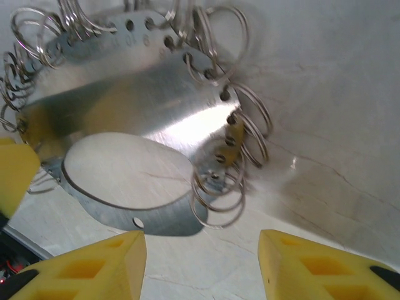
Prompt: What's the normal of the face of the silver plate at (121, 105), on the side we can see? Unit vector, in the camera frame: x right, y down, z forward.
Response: (-0.48, 0.40, -0.78)

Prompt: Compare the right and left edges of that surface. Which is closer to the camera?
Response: the right edge

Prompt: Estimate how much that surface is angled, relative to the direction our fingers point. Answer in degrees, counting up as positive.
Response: -1

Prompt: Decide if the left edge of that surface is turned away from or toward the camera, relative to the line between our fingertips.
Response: away from the camera

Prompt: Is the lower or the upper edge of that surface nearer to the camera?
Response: the upper edge

